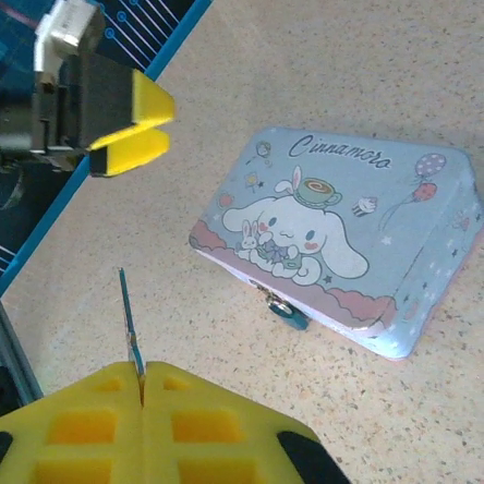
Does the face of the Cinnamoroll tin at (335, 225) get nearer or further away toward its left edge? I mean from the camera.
further away

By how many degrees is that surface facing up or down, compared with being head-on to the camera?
up by 30°

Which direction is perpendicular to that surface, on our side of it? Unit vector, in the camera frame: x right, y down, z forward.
[-0.51, -0.44, -0.74]

